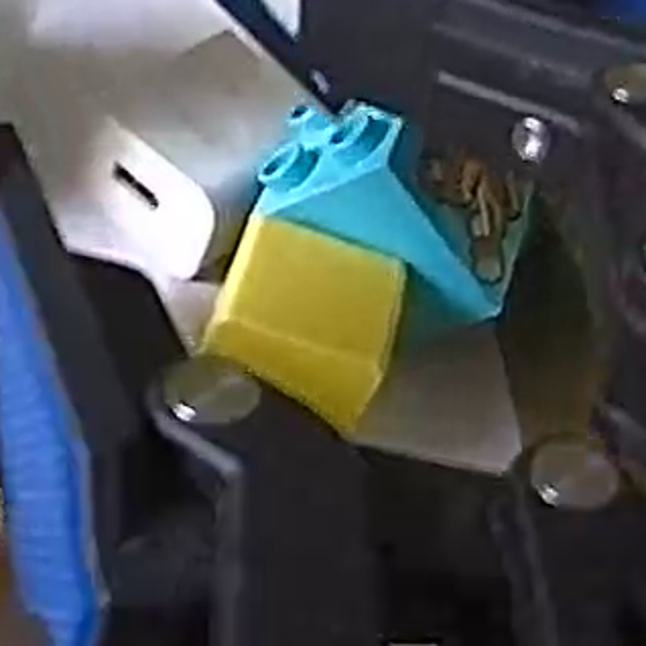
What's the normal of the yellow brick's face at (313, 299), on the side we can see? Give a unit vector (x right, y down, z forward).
[0.29, -0.59, -0.76]
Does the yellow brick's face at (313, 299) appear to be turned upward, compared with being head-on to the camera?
Yes.
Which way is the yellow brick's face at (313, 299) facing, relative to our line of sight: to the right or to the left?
Right.
